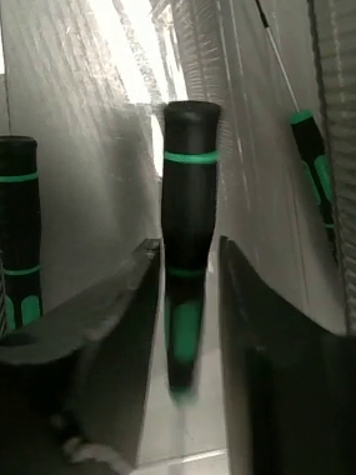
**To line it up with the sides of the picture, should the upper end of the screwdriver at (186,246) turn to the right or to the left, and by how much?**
turn it 2° to the left

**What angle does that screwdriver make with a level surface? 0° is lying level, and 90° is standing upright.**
9°

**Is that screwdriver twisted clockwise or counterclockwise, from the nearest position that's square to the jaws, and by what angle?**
2° clockwise

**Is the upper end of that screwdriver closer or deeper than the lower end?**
closer

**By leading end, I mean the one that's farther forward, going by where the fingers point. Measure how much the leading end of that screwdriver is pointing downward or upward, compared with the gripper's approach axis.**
57° upward

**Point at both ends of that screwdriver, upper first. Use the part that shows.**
(190,101) and (181,400)

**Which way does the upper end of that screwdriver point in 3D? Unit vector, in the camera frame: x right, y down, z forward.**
[0.02, -0.92, -0.39]

